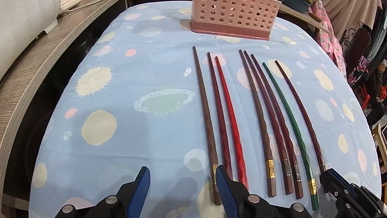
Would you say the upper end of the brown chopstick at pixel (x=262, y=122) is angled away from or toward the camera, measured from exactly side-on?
away from the camera
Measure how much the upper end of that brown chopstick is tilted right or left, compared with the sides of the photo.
left by 12 degrees
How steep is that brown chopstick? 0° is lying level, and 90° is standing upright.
0 degrees
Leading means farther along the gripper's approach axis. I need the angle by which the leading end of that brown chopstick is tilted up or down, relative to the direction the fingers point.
up by 45 degrees
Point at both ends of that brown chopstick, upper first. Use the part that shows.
(x=239, y=50) and (x=272, y=197)
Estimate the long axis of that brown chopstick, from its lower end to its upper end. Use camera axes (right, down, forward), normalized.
(0.02, -0.81, 0.59)
